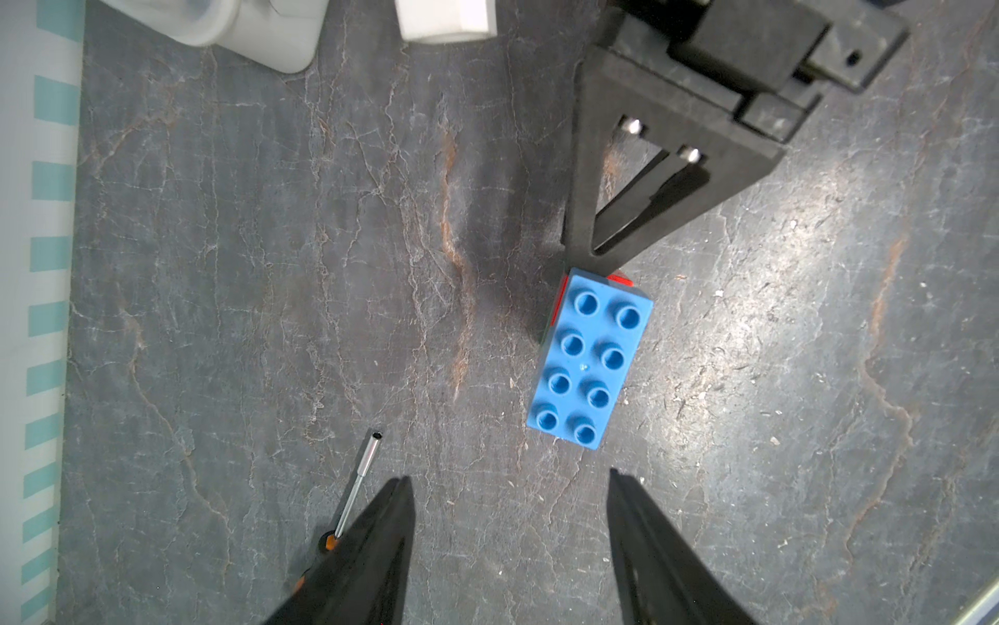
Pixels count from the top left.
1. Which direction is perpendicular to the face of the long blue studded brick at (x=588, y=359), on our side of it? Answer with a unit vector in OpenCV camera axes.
x=-0.24, y=0.21, z=-0.95
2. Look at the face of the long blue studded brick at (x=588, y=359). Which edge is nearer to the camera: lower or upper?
upper
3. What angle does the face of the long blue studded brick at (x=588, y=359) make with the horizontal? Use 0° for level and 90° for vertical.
4 deg
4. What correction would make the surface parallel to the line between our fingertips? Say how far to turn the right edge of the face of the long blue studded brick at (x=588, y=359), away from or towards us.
turn it away from us by 13 deg
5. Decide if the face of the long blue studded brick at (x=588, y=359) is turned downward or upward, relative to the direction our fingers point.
up
